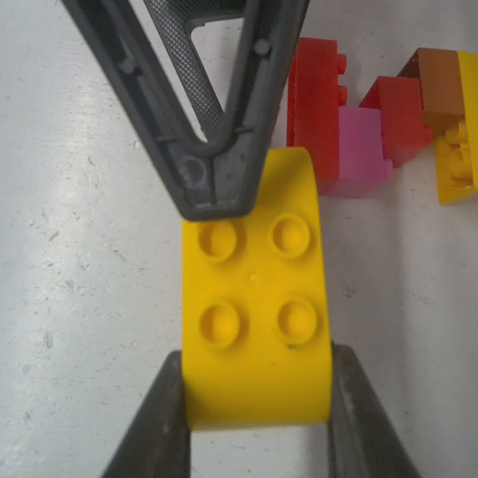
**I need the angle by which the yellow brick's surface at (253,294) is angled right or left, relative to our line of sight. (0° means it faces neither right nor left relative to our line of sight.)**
6° right

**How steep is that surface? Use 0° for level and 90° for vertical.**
2°

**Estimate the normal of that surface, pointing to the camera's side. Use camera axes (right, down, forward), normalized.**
x=0.07, y=-0.09, z=-0.99

